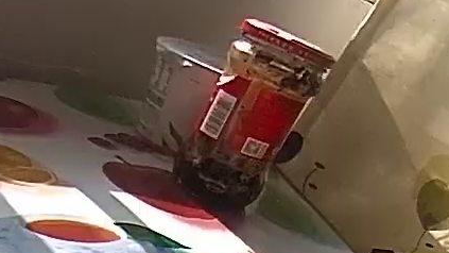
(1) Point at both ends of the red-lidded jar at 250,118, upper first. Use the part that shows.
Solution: 295,35 and 206,204
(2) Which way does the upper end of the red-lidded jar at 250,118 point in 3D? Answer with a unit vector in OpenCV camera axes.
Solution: x=0.40, y=-0.89, z=-0.22
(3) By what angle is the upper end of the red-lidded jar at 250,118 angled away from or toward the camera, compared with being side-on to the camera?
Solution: toward the camera by 11°
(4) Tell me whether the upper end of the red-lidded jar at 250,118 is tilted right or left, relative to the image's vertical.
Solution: right
